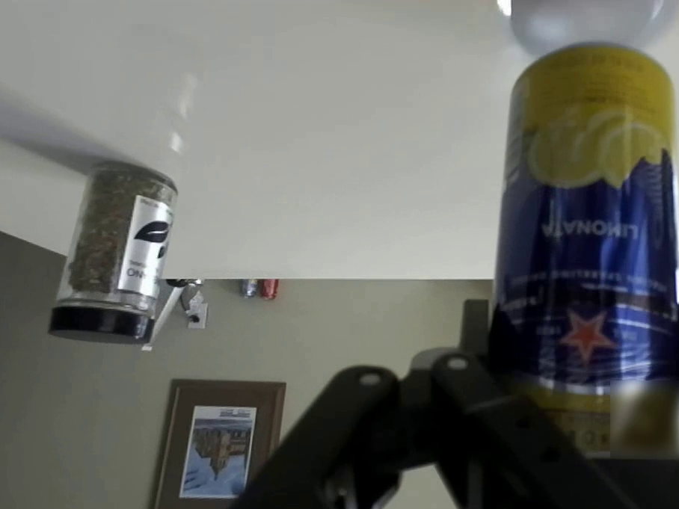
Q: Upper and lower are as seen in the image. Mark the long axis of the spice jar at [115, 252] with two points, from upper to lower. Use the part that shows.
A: [129, 164] and [101, 341]
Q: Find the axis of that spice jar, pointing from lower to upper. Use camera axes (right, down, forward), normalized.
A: [0.07, -0.97, 0.25]
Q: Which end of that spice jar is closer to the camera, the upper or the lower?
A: lower
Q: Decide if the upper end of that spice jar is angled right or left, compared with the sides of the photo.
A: right
